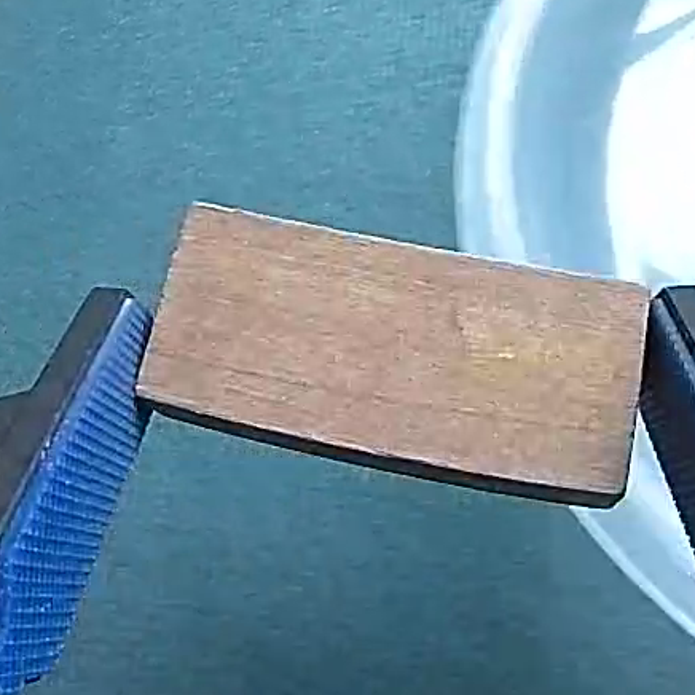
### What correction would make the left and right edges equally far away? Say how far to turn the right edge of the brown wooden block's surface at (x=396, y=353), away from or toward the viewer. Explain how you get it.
Normal (right, down, forward): x=-0.07, y=-0.28, z=-0.96
Result: Turn it away from the viewer by 2 degrees

